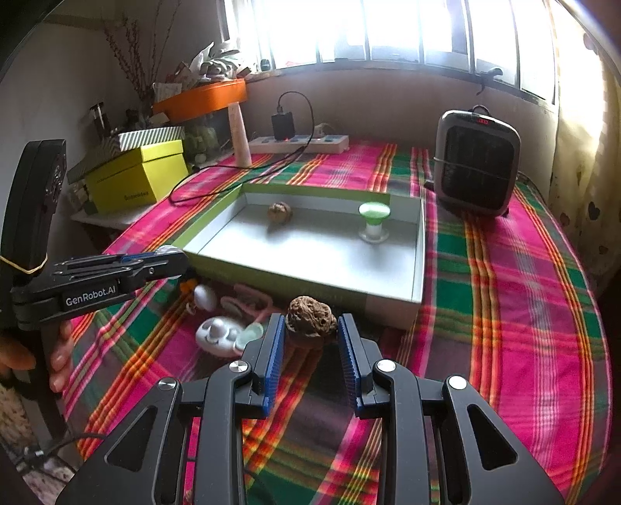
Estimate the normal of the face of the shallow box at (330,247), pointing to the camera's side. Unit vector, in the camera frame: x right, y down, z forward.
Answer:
(-0.11, -0.74, -0.66)
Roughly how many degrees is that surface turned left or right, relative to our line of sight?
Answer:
Left by 5 degrees
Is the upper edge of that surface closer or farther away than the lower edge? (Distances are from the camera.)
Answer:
Farther away
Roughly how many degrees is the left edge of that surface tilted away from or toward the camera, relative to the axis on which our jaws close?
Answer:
Away from the camera by 7 degrees
